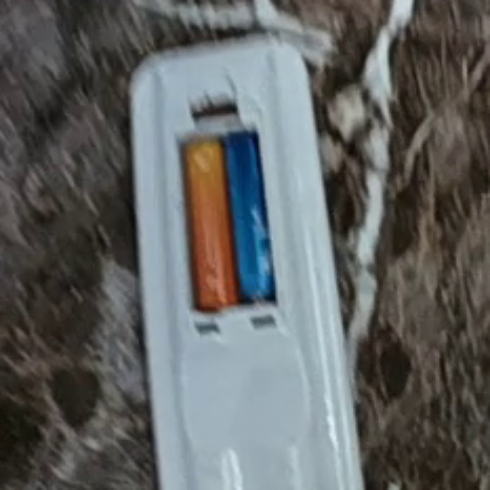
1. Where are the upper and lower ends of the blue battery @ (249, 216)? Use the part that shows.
(239, 131) and (258, 301)
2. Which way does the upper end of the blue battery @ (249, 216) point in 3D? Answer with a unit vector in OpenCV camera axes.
[-0.10, -0.97, 0.24]
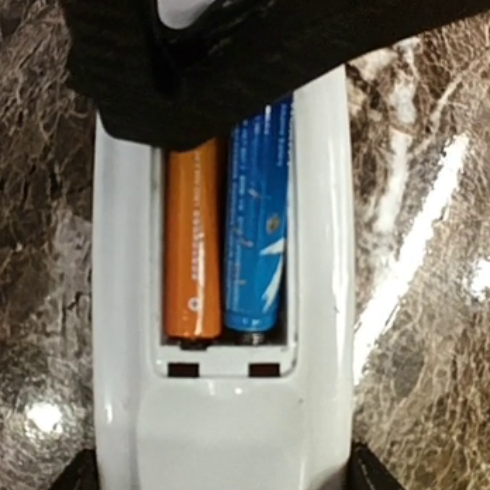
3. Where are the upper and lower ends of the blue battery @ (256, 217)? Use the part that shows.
(264, 94) and (247, 340)
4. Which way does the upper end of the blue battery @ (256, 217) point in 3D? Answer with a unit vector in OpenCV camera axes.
[0.07, -1.00, -0.01]
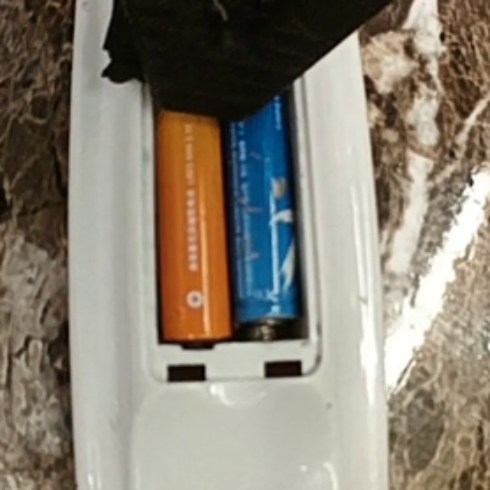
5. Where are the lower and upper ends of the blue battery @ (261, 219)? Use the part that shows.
(269, 339) and (253, 98)
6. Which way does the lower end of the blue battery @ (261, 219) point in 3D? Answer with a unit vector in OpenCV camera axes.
[0.06, 0.99, -0.14]
